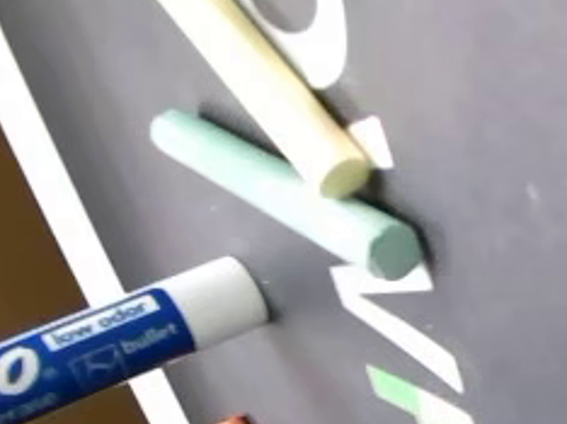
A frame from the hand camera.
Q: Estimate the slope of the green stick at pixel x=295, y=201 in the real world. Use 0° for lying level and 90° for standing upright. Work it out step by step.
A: Ends: right x=419, y=272; left x=154, y=119
Axis, left to right (right, down, forward): x=0.41, y=0.27, z=-0.87
Up: x=-0.87, y=0.36, z=-0.33
Result: 2 degrees
